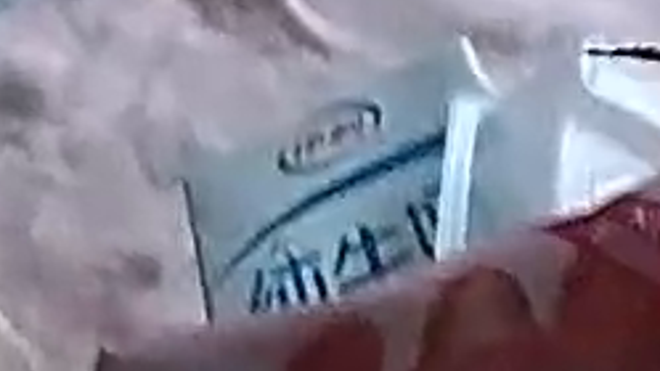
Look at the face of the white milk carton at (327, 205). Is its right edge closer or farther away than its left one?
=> Closer
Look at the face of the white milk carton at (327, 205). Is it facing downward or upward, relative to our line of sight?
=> Up
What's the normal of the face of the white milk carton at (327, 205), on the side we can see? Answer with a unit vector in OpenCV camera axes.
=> (-0.37, -0.75, -0.55)
